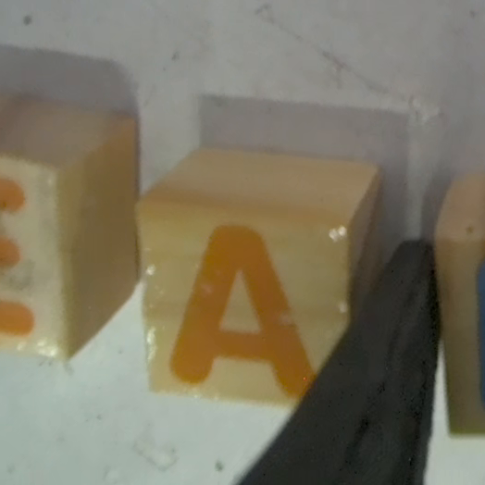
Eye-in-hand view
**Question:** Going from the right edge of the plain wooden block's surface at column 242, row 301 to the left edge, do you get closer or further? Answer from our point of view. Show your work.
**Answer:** Normal (right, down, forward): x=-0.43, y=0.54, z=-0.72
Result: Further.

